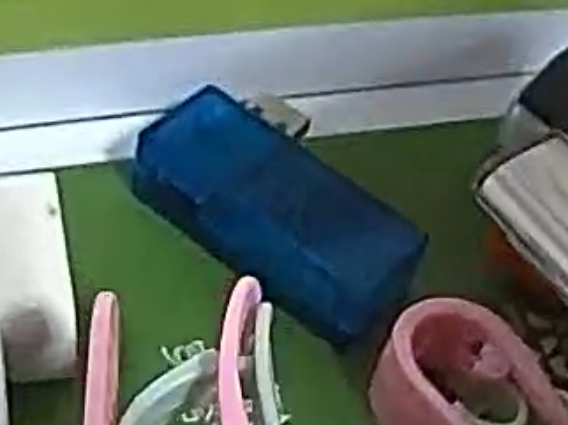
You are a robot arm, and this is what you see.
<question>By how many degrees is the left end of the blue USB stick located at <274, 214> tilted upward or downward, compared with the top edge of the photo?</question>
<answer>37 degrees up</answer>
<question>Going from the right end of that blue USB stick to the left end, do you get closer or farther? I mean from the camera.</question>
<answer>farther</answer>
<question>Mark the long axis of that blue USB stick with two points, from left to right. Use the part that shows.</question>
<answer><147, 120> and <401, 309></answer>
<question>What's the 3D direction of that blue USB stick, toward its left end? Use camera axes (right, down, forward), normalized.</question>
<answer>x=-0.77, y=-0.57, z=0.30</answer>
